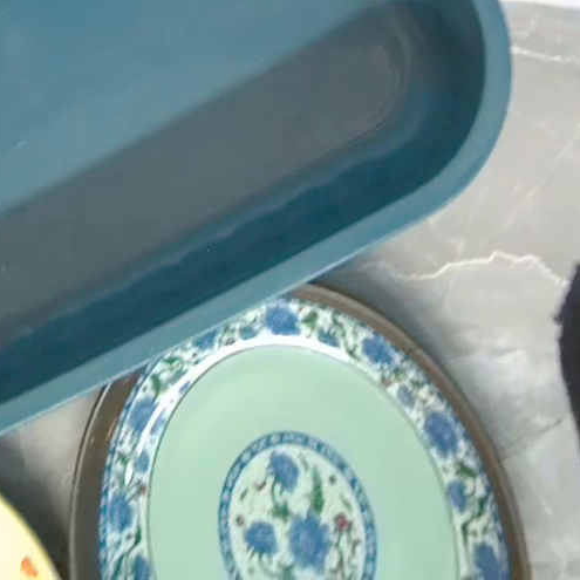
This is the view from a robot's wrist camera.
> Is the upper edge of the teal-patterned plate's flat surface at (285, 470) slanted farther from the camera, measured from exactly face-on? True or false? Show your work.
Normal (right, down, forward): [-0.14, 0.14, -0.98]
Result: False
